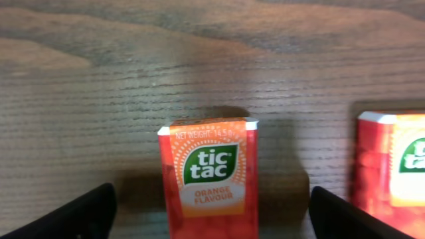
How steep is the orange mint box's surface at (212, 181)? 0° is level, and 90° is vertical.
2°.
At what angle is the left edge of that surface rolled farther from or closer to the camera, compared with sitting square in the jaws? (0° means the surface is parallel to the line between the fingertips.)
Closer to the camera by 4°.
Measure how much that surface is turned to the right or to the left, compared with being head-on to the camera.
To the right by 1°.
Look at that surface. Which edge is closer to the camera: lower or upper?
The upper edge.
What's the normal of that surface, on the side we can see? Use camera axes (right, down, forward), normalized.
[0.02, 0.14, -0.99]
